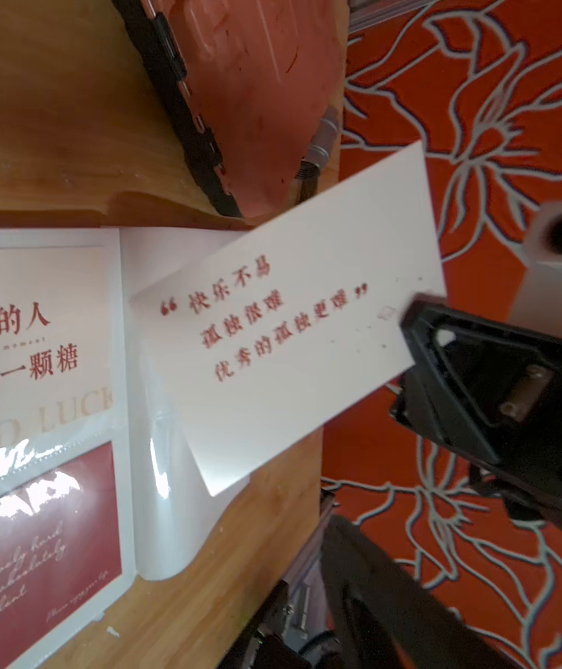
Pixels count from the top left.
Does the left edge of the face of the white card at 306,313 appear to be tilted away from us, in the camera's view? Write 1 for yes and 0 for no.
0
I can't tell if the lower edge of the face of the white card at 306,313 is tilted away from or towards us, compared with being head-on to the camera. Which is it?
away from us
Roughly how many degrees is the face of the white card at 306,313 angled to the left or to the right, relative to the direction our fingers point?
15 degrees to the right
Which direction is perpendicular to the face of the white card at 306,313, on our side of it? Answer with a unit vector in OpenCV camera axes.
x=0.58, y=0.23, z=-0.78
